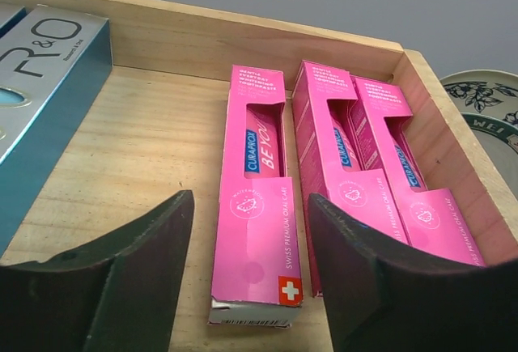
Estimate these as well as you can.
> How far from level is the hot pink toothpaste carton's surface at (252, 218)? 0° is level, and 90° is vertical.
1 degree
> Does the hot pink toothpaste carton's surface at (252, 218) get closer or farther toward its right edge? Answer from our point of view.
Farther
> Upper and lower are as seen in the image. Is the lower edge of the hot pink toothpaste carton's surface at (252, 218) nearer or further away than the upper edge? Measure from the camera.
Nearer
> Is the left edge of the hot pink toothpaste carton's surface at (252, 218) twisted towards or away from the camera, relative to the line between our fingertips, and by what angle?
9 degrees towards the camera
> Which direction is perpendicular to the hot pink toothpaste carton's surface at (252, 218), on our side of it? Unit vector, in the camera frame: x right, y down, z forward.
[0.17, -0.62, -0.76]
